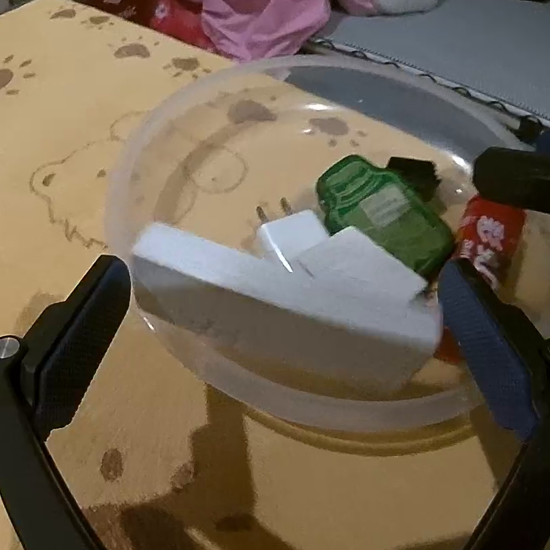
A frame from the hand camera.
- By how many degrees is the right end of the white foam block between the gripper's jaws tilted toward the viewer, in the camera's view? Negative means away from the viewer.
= -2
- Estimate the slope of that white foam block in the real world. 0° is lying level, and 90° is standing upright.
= 6 degrees
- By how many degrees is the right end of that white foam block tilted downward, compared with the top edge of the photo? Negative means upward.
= 18
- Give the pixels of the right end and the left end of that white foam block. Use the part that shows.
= 433,360 and 129,259
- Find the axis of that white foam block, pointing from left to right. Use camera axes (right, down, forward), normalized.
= [0.94, 0.33, -0.01]
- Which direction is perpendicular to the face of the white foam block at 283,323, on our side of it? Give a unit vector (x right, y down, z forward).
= [-0.25, 0.72, -0.65]
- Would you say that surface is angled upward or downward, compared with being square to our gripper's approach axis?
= downward
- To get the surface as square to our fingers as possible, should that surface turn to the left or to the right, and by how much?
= turn it 15 degrees to the right
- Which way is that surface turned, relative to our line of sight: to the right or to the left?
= to the left
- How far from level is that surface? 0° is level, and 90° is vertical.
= 82 degrees
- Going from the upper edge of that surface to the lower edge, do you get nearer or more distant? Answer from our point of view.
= more distant
